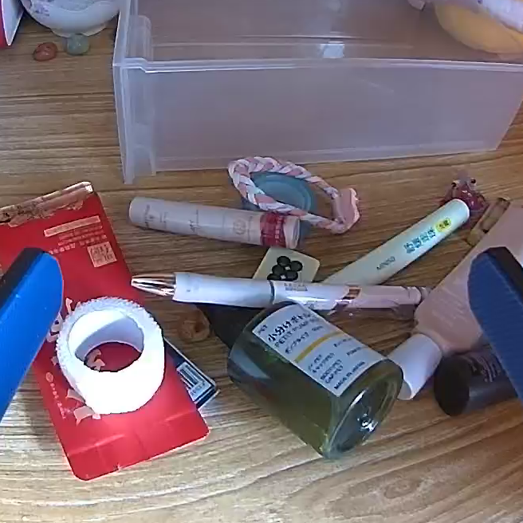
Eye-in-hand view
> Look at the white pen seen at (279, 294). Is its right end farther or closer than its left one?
Farther.
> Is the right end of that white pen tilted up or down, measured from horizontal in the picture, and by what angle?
3° down.
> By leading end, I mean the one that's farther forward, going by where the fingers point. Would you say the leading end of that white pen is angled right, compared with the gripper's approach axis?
Yep.
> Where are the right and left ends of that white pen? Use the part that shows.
(428, 296) and (131, 281)
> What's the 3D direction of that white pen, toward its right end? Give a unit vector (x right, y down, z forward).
x=0.91, y=0.08, z=0.39
